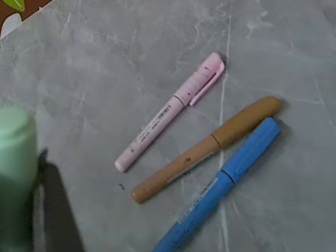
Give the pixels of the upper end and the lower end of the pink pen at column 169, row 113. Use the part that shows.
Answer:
column 222, row 58 and column 116, row 168
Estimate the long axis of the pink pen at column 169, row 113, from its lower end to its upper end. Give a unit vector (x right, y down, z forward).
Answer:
(0.69, -0.68, 0.26)
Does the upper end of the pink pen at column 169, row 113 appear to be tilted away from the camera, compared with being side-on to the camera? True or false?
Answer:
true
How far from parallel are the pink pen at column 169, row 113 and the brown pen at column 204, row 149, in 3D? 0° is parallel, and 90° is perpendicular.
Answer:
14°
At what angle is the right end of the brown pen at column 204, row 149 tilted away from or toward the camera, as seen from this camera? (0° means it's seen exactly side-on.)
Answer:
8° away from the camera
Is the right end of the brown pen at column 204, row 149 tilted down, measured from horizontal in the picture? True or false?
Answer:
false
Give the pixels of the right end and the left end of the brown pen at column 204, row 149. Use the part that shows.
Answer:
column 278, row 98 and column 133, row 198
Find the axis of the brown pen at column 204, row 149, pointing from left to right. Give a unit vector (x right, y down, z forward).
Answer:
(0.82, -0.56, 0.10)
